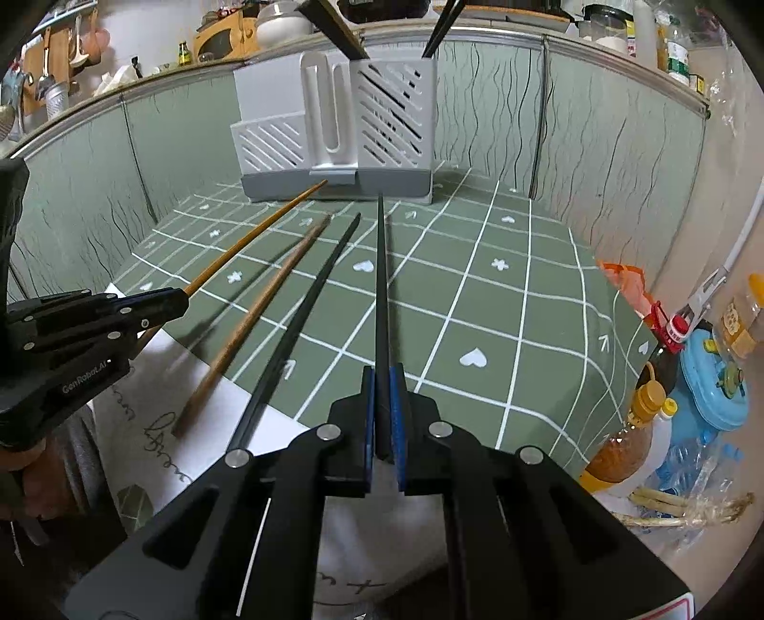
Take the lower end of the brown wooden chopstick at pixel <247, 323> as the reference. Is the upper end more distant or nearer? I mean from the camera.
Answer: More distant
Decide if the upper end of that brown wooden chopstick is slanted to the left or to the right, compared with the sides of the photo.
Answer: Right
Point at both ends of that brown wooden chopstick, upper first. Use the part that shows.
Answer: <329, 215> and <177, 437>
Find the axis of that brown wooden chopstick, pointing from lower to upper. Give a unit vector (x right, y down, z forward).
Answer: (0.24, -0.69, 0.68)
